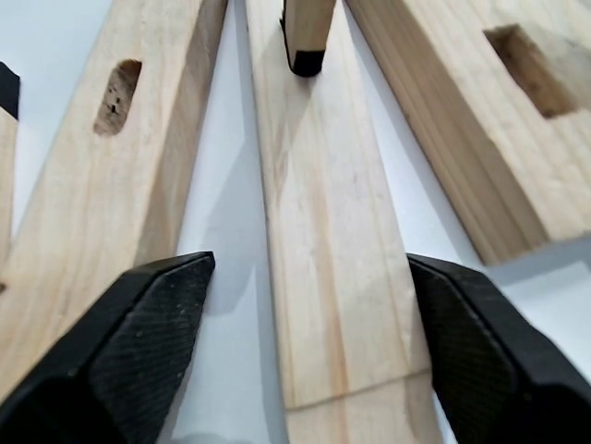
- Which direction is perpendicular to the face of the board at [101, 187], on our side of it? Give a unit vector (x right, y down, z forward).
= (-0.06, -0.40, -0.91)
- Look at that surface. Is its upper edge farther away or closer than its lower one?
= farther away
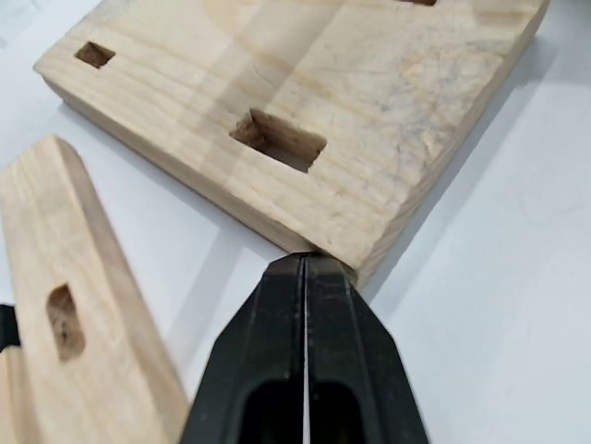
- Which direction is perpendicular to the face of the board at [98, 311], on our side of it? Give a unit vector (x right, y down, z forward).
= (-0.22, -0.46, -0.86)
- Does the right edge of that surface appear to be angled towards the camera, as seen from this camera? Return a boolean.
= true
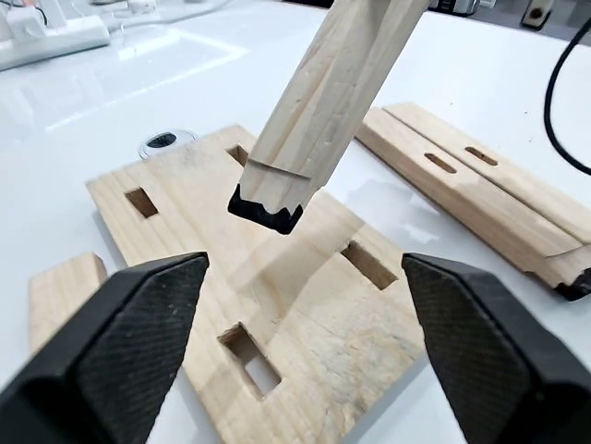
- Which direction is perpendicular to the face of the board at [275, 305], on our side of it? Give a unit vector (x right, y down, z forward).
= (-0.03, -0.68, -0.73)
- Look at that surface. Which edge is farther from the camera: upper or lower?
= upper
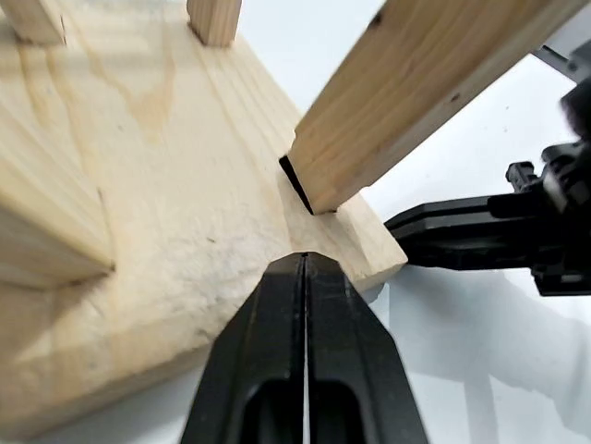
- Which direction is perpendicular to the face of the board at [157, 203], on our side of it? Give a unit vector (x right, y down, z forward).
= (0.25, -0.60, -0.76)
